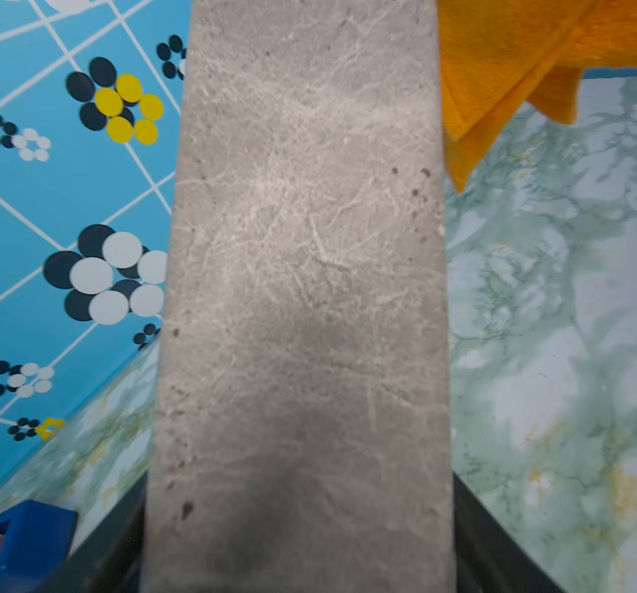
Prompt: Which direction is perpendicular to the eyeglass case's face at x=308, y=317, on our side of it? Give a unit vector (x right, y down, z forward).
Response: [0.08, -0.11, -0.99]

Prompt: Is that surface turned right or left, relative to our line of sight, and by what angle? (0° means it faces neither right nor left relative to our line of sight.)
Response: Right by 3°

